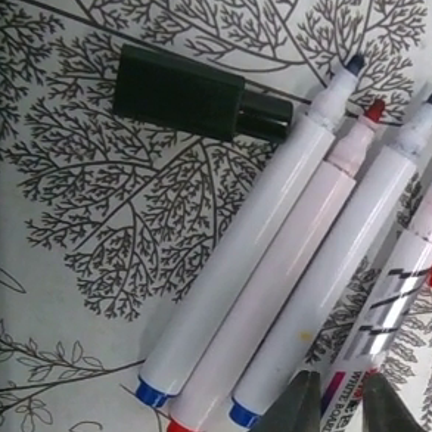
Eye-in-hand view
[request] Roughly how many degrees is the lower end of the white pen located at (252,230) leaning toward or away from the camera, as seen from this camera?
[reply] away by 7 deg
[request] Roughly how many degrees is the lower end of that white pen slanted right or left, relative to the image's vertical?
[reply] left by 32 deg
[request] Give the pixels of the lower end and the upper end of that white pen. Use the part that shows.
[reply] (145,403) and (361,55)
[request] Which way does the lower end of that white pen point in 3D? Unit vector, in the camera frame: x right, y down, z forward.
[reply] x=-0.52, y=0.85, z=0.13
